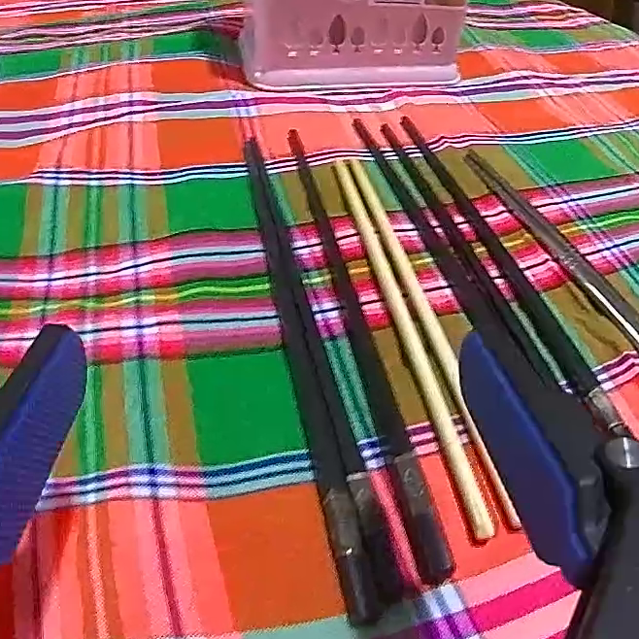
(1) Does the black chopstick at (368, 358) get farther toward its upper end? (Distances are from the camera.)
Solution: yep
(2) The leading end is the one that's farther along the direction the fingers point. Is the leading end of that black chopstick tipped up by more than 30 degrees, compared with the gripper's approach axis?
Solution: nope
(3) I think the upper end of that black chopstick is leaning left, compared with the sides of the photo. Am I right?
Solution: yep
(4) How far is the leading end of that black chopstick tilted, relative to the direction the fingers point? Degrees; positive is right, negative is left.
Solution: -8
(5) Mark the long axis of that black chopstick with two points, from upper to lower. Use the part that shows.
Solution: (290, 131) and (440, 583)
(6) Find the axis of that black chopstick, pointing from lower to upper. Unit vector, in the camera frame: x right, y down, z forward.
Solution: [-0.20, -0.71, 0.68]
